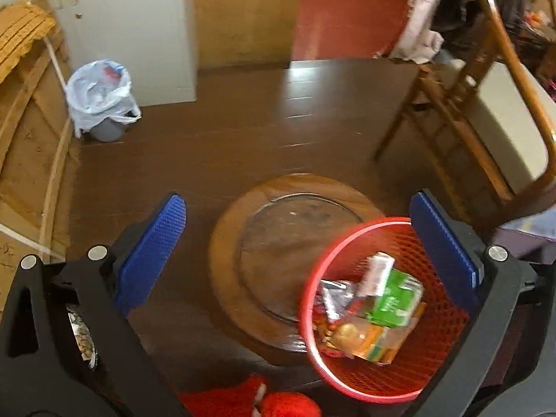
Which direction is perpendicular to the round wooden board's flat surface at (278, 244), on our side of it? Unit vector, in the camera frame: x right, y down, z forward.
[0.14, -0.37, -0.92]
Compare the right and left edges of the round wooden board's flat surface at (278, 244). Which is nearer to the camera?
the left edge
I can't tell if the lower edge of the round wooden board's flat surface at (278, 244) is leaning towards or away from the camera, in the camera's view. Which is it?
towards the camera
